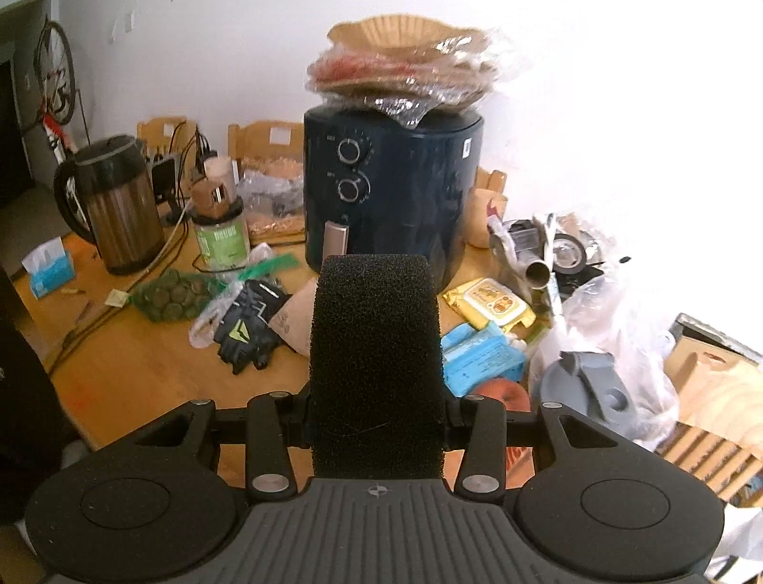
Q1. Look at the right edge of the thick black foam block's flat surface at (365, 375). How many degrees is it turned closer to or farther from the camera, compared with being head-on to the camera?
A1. 16° closer

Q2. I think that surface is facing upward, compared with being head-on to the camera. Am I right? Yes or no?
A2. Yes

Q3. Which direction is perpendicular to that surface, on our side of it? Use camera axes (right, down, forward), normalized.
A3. x=-0.23, y=-0.39, z=-0.89

